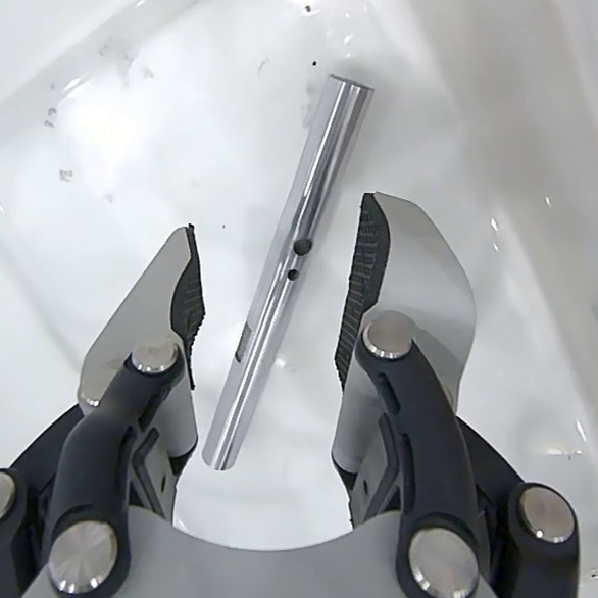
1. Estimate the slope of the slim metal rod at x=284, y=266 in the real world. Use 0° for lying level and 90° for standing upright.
0 degrees.
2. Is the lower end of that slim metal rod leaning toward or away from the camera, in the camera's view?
Away.
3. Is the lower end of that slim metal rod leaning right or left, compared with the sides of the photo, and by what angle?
Left by 19 degrees.
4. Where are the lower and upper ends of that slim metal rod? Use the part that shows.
x=214, y=469 and x=348, y=78
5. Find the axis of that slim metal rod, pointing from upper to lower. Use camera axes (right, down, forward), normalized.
(-0.30, 0.82, 0.49)
